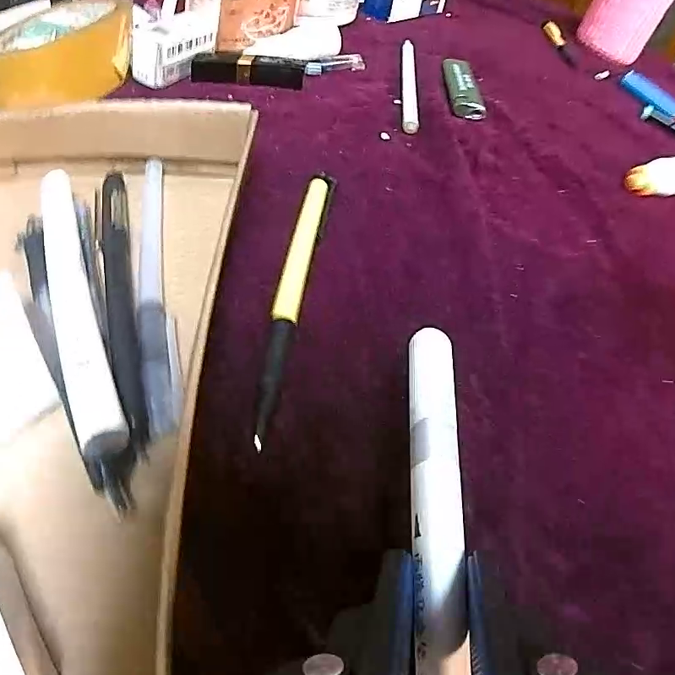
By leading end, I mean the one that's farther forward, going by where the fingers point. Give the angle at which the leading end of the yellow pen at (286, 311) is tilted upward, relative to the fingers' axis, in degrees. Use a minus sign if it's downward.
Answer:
49
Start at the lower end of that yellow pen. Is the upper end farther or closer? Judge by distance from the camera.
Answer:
farther
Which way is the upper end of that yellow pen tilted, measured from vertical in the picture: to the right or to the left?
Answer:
right
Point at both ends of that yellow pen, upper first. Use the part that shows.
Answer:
(323, 174) and (257, 451)
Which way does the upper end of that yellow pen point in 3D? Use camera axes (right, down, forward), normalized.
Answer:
x=0.12, y=-0.81, z=0.57
